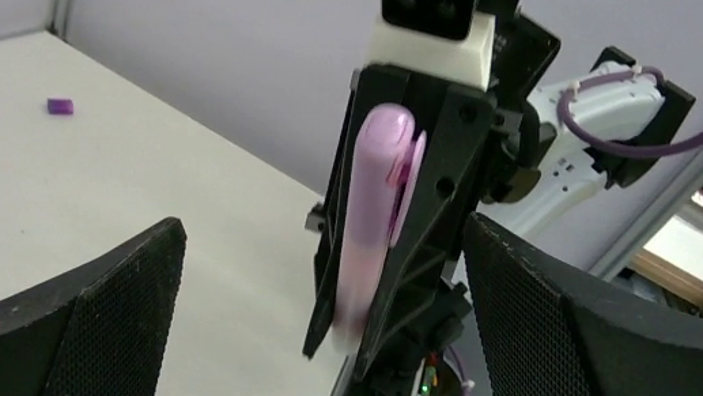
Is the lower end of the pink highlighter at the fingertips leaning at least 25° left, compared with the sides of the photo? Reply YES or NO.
NO

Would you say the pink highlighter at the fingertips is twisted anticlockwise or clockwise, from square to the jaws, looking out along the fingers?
Clockwise

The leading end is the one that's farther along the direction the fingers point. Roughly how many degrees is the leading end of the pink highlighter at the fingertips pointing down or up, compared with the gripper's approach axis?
Up by 73°

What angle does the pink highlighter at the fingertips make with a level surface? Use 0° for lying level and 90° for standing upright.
75°

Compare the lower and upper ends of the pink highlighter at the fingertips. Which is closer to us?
Upper

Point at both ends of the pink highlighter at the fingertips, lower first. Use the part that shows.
(340, 350) and (400, 105)

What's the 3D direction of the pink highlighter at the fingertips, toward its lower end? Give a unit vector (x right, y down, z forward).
(-0.17, 0.79, 0.59)

